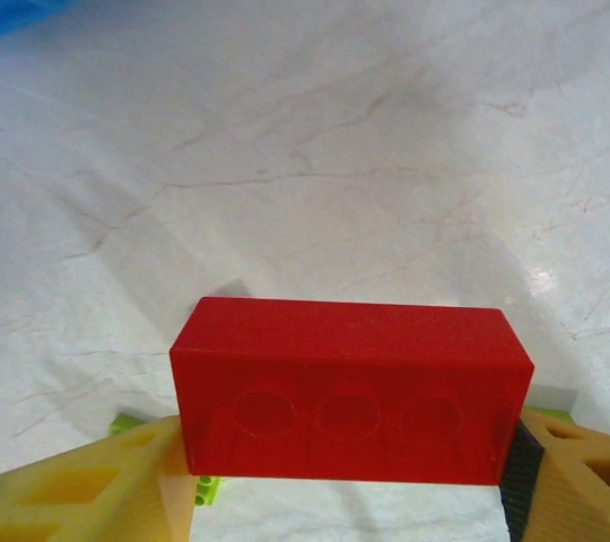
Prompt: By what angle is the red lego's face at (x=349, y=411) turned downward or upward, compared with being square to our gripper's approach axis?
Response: Upward by 4 degrees

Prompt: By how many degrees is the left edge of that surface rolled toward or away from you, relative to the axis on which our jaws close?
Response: 0 degrees

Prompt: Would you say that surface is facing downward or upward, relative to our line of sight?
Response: Downward

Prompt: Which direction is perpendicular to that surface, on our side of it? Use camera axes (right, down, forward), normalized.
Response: x=-0.09, y=0.38, z=-0.92

